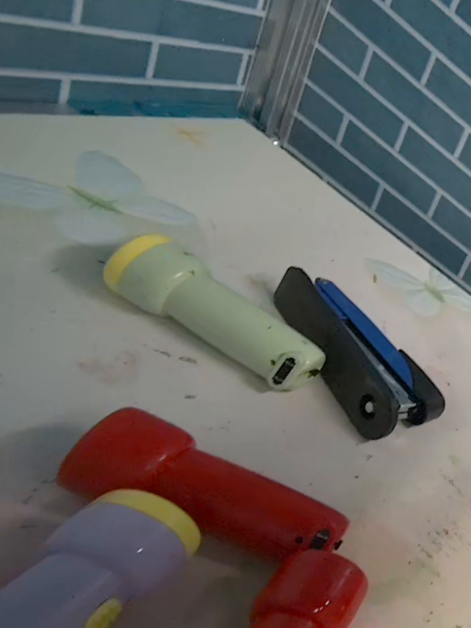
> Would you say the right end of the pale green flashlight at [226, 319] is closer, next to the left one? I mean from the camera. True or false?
true
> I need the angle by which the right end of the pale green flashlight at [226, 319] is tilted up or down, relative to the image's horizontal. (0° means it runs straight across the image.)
down by 34 degrees
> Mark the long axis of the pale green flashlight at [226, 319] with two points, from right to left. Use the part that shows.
[313, 377] and [119, 248]
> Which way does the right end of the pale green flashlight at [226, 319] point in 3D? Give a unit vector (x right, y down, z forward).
(0.70, 0.59, -0.39)
